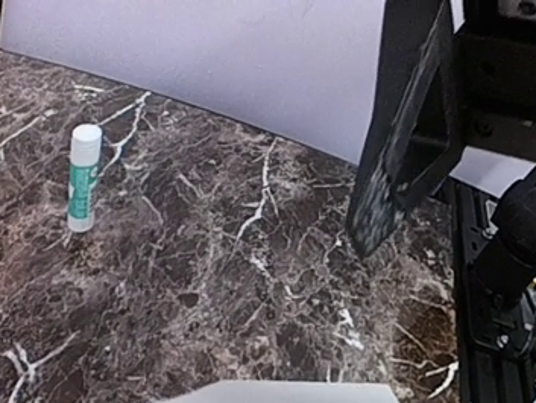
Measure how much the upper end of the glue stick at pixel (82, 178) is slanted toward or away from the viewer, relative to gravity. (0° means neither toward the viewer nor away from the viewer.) Away by 1 degree
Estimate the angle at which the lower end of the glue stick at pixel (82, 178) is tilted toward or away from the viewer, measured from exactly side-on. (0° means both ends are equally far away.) Away by 35 degrees
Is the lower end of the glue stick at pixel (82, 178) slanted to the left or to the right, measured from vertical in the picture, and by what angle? Left by 5 degrees
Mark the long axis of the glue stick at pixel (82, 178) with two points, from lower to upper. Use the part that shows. (78, 232) and (89, 125)
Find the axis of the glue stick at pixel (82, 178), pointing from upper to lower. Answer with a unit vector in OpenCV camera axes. [-0.28, 0.79, 0.55]
